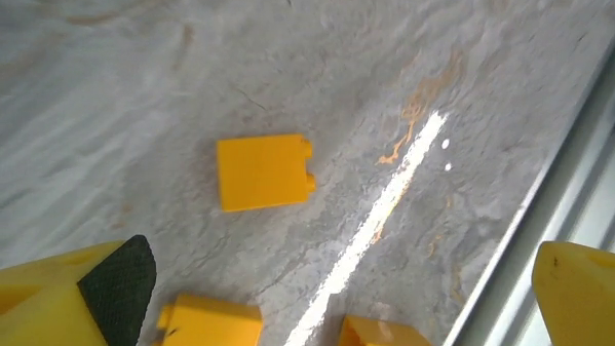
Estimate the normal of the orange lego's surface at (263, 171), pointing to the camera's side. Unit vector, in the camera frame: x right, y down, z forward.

x=0.19, y=0.06, z=-0.98

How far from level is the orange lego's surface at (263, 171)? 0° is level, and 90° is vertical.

0°

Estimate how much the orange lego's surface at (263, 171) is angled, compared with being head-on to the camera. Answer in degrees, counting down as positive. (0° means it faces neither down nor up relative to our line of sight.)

3

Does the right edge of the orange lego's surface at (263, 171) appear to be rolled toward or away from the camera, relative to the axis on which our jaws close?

Away

